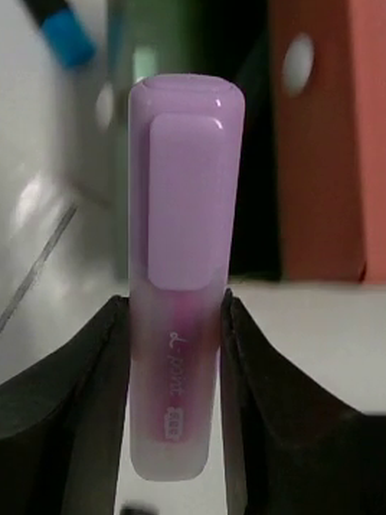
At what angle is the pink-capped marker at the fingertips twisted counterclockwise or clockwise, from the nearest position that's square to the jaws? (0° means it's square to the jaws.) 4° clockwise.
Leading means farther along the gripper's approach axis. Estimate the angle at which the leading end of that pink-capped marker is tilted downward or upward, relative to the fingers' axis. 68° upward.
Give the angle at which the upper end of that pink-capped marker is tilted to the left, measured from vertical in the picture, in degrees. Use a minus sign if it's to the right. -3
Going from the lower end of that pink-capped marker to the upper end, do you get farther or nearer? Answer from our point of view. Nearer.
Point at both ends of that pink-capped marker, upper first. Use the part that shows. x=190, y=74 and x=166, y=480
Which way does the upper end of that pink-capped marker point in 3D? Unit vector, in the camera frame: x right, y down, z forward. x=0.06, y=-0.86, z=-0.50
